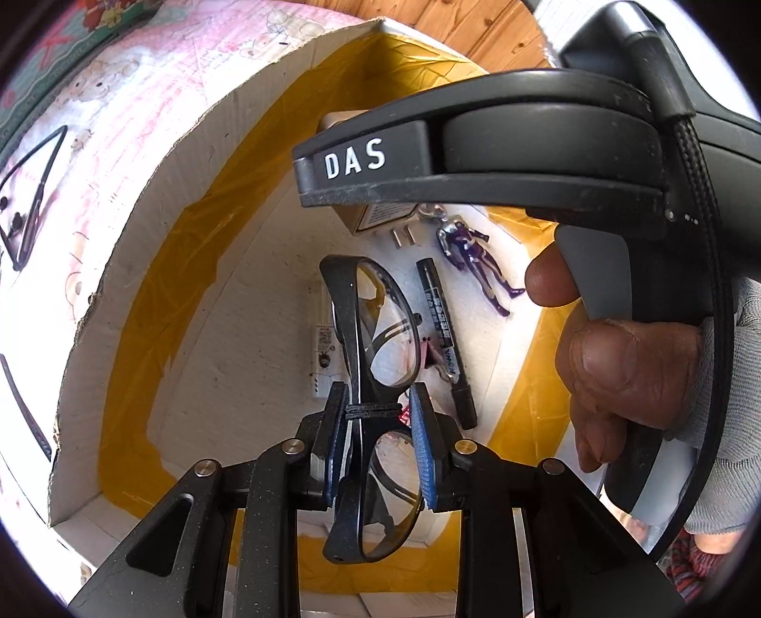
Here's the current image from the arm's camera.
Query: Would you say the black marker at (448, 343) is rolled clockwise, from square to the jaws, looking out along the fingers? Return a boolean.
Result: false
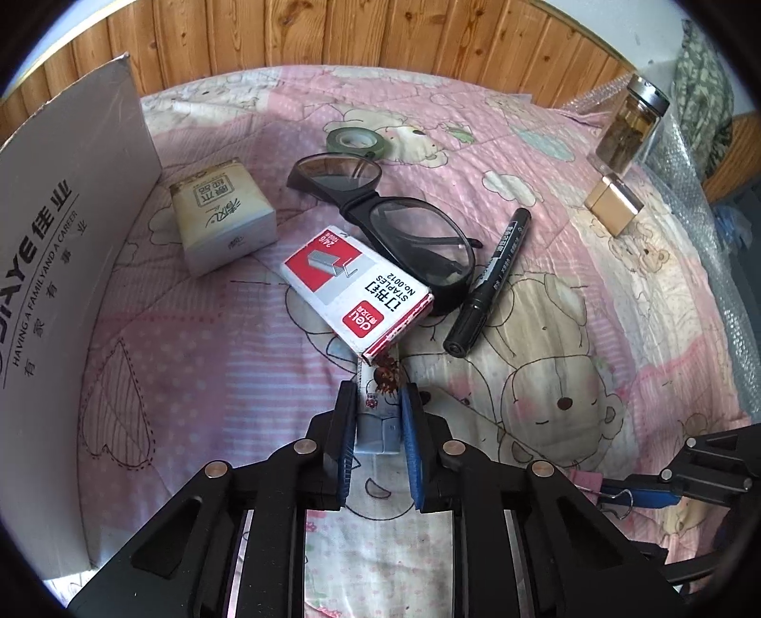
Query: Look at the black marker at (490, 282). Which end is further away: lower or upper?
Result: the upper end
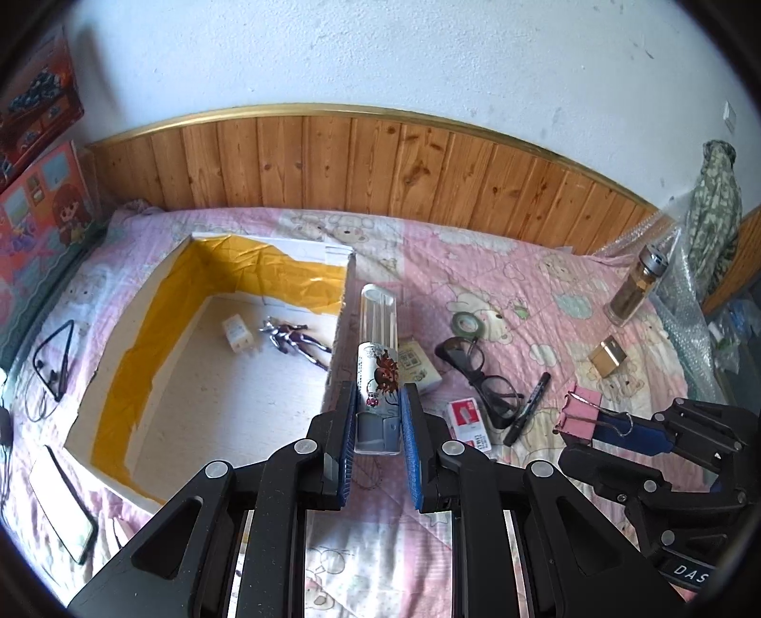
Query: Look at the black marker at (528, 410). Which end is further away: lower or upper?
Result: the upper end
